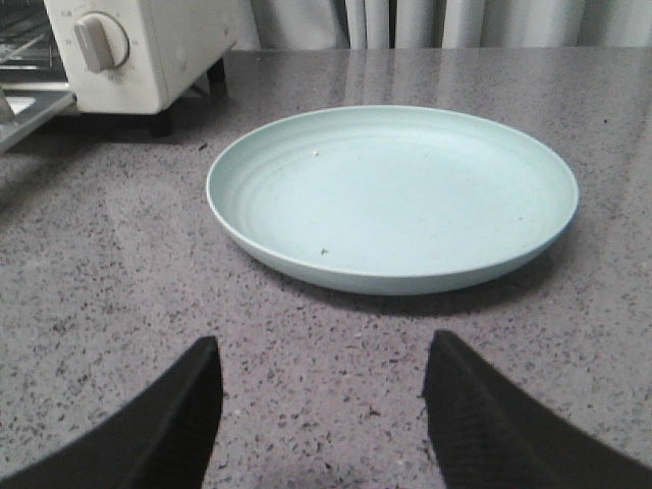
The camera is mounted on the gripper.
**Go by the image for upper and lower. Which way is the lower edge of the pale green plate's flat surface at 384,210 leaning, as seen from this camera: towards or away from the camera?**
towards

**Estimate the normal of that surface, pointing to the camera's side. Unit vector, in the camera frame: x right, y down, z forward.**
(-0.03, -0.80, -0.59)

